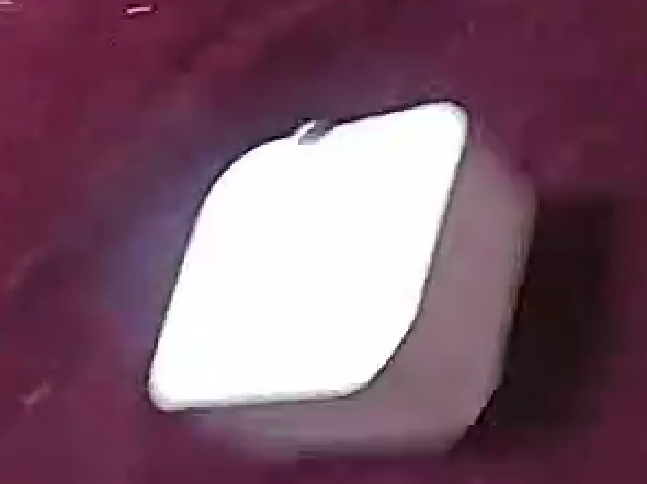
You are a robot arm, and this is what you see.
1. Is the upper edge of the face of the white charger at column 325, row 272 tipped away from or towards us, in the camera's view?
Away.
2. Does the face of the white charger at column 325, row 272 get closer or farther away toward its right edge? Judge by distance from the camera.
Closer.
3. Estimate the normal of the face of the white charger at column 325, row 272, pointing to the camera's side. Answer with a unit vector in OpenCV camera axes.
x=-0.65, y=-0.49, z=-0.59
